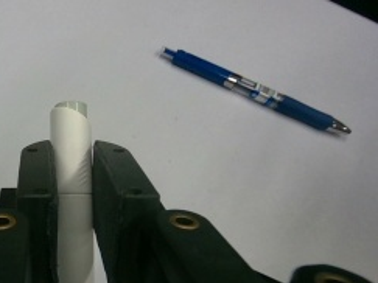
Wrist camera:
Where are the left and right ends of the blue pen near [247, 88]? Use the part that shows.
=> [162, 50] and [349, 133]
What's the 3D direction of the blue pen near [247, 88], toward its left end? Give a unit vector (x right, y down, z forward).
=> (-0.87, -0.46, -0.17)
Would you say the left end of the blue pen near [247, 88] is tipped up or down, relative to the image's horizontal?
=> Up.
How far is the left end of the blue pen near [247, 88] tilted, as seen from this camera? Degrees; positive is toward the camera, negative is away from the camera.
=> 14
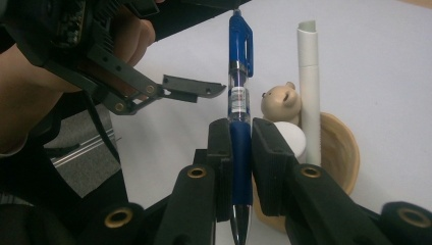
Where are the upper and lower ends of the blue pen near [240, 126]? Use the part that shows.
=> [239, 9] and [242, 244]
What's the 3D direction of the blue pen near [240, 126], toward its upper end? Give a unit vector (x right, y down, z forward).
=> (0.03, -0.92, 0.40)
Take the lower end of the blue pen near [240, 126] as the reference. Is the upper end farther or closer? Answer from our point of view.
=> Farther.
